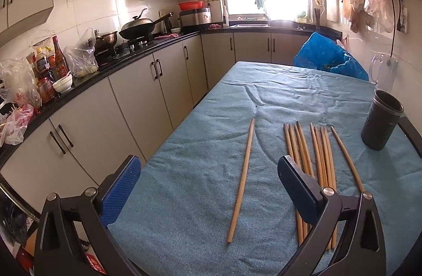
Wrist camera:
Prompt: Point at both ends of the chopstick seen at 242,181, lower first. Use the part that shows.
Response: 228,242 and 252,118

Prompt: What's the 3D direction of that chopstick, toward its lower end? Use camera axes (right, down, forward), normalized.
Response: (-0.27, 0.68, -0.68)

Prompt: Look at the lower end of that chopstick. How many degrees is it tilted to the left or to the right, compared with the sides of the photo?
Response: 11° left.

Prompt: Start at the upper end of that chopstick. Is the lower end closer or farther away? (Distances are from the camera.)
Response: Closer.

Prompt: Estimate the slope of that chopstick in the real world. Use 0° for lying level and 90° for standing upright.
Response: 0°.

